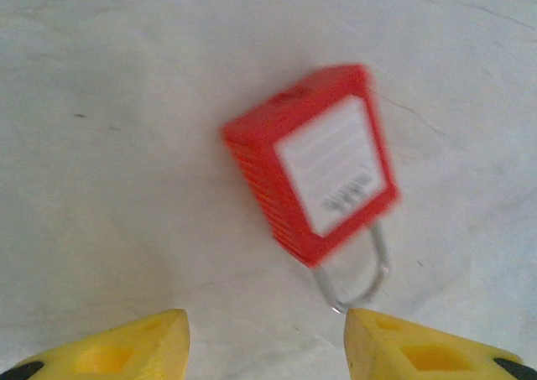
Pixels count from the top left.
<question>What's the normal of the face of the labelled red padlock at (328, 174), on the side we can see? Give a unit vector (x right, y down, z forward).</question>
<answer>x=0.46, y=0.25, z=-0.85</answer>
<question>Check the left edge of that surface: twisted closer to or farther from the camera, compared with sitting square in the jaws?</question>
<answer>closer</answer>
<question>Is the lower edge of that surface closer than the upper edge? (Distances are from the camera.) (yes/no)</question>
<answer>no</answer>
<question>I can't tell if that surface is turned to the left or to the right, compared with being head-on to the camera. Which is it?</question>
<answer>right</answer>
